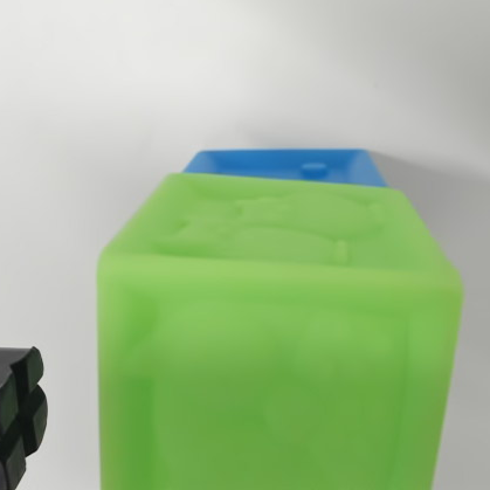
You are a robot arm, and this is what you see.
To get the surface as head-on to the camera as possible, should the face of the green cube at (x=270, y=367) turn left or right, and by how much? turn it left by 3°
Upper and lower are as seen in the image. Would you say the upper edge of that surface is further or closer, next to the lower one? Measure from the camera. closer
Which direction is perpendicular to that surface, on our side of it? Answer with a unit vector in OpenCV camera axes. x=0.00, y=0.30, z=-0.95
